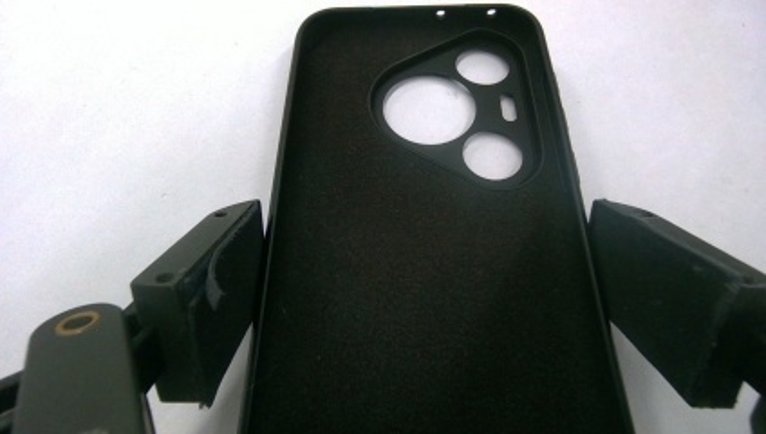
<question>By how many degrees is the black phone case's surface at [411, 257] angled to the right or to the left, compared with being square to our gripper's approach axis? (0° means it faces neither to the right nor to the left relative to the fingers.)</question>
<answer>left by 3°</answer>
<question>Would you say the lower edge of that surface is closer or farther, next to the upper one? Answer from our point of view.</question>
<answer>closer</answer>
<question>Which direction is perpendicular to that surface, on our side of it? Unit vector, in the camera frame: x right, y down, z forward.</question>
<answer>x=-0.04, y=-0.41, z=-0.91</answer>
